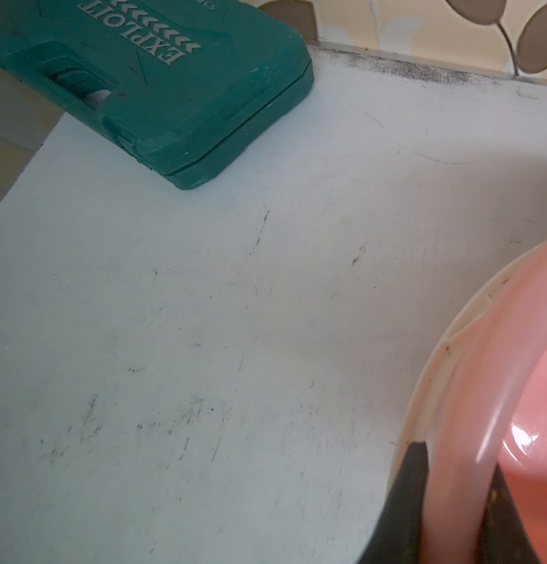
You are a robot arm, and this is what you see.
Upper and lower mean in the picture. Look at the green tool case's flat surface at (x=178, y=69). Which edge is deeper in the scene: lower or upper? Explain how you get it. Normal (right, down, forward): x=-0.34, y=-0.38, z=-0.86
Result: the upper edge
